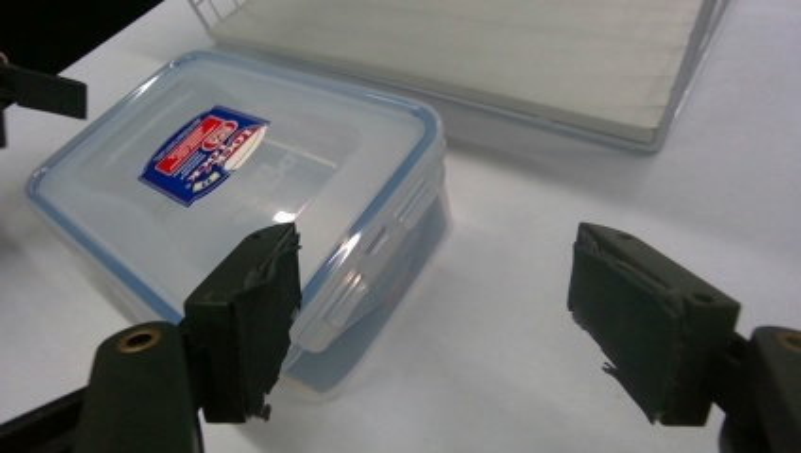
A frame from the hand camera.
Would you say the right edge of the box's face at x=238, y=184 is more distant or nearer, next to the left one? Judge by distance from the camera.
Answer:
Nearer.
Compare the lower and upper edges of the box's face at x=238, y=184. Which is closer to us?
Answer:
The lower edge.
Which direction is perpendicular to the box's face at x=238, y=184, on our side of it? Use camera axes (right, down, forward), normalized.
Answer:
[-0.22, -0.54, -0.81]
